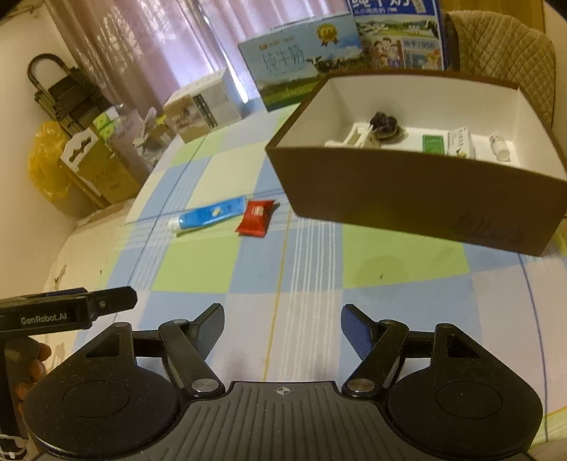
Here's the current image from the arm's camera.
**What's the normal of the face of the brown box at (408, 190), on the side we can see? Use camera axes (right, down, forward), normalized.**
[-0.41, 0.78, -0.47]

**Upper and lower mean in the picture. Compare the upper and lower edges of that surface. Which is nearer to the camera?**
Upper

